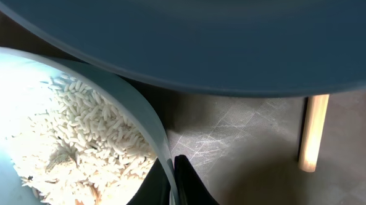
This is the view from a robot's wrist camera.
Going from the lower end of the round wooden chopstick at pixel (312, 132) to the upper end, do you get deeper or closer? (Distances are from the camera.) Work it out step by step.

Ends: upper (318, 93); lower (306, 171)
Axis, lower to upper (right, down, forward): (-0.02, -0.96, -0.29)
Result: closer

